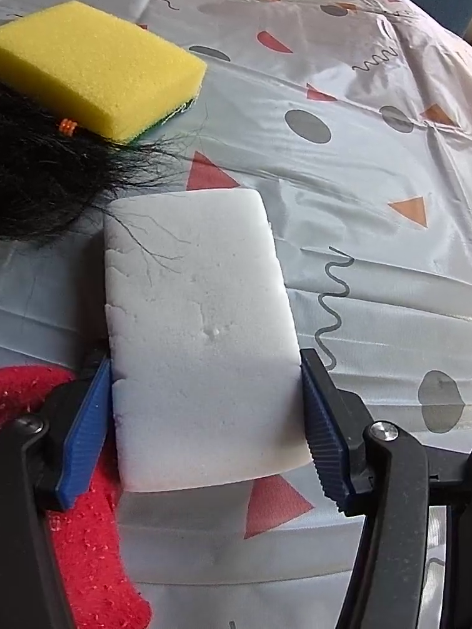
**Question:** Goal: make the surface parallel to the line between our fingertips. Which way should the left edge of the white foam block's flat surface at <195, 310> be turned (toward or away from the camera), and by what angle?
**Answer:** turn it 2° away from the camera

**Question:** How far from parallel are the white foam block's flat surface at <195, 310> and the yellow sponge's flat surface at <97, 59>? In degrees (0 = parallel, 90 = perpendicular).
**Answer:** 13°

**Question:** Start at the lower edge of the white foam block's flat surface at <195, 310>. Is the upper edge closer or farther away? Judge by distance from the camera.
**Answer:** farther away

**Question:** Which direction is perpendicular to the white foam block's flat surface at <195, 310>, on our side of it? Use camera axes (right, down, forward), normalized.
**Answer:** x=0.12, y=-0.33, z=-0.94

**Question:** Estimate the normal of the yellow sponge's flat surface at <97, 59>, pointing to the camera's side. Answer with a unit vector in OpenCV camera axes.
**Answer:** x=0.33, y=-0.35, z=-0.88

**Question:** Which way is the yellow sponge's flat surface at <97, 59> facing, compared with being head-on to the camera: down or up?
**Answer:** up

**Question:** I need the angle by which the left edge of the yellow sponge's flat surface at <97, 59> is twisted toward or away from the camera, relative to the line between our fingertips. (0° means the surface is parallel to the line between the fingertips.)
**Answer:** 15° toward

